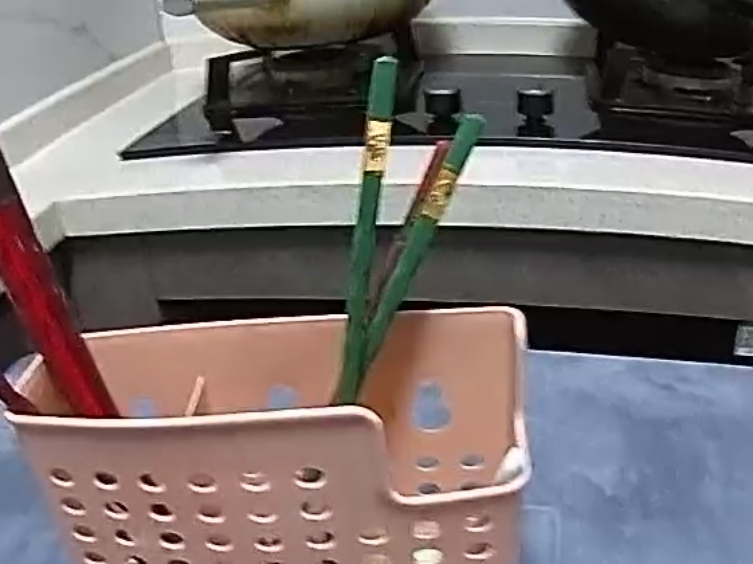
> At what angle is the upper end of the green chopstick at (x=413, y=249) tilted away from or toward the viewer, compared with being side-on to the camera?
toward the viewer by 7°
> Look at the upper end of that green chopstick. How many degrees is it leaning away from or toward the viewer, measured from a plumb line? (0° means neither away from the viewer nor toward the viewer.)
away from the viewer by 18°
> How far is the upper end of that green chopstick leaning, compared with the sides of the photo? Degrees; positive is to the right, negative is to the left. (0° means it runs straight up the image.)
24
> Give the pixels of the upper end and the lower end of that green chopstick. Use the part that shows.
(x=475, y=113) and (x=352, y=388)
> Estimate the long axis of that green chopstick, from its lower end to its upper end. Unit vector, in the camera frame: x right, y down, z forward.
x=0.39, y=-0.91, z=-0.17
